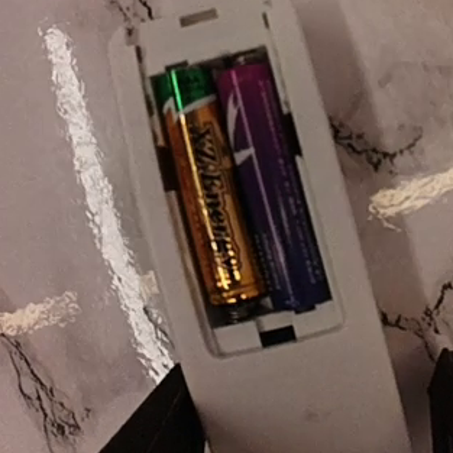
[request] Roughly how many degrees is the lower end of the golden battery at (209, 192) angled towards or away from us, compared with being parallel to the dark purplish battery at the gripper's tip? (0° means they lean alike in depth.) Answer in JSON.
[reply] {"direction": "towards", "degrees": 1}
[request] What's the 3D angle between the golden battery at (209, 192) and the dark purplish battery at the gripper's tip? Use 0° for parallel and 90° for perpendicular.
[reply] 1 degree
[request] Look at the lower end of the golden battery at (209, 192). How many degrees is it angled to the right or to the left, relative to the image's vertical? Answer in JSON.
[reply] {"direction": "right", "degrees": 13}
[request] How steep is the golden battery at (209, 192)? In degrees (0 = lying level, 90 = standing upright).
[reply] 1 degree
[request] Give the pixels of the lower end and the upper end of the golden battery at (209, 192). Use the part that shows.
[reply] (241, 317) and (182, 66)
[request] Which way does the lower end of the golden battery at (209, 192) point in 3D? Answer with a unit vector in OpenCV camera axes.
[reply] x=0.23, y=0.97, z=-0.01
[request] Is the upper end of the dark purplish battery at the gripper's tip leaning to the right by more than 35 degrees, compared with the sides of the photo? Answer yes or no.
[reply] no
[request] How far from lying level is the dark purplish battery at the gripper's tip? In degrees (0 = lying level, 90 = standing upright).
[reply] 0 degrees
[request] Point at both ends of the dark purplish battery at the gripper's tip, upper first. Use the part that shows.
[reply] (242, 62) and (304, 311)
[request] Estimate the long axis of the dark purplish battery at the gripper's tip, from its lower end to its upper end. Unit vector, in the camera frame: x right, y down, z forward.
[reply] x=-0.24, y=-0.97, z=-0.02
